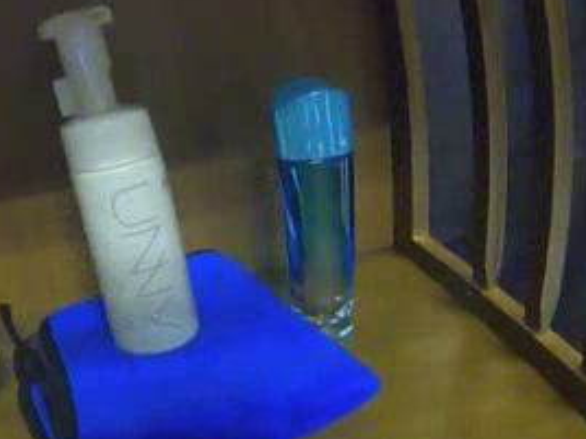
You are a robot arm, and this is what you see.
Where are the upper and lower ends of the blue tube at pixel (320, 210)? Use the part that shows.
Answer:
(305, 79) and (323, 341)
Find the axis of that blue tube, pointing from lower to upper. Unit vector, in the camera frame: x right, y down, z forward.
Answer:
[-0.06, -0.89, -0.46]
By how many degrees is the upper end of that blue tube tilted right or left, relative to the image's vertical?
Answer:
4 degrees left
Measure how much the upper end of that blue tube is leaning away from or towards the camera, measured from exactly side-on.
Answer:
28 degrees towards
